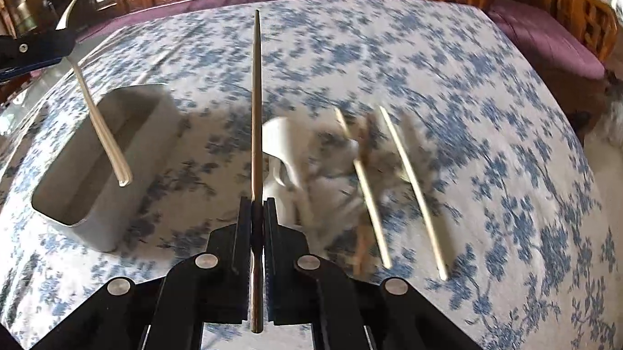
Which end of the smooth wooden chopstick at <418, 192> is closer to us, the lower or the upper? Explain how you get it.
Ends: lower <444, 280>; upper <381, 106>
Axis, upper to lower (right, down, forward): x=0.13, y=0.81, z=-0.58
Result: Lower.

